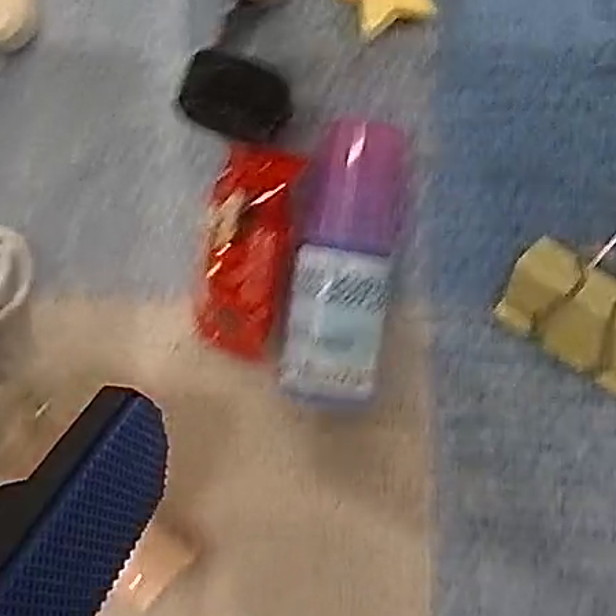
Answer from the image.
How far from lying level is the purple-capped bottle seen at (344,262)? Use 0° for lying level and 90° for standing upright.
7 degrees
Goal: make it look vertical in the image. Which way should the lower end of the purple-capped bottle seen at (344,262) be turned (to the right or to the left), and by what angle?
turn it 8 degrees right
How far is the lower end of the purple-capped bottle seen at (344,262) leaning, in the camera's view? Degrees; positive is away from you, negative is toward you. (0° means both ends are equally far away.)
-5
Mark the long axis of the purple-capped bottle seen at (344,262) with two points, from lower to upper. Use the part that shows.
(325,406) and (366,118)
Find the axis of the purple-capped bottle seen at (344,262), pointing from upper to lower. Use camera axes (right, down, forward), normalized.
x=-0.14, y=0.99, z=-0.02
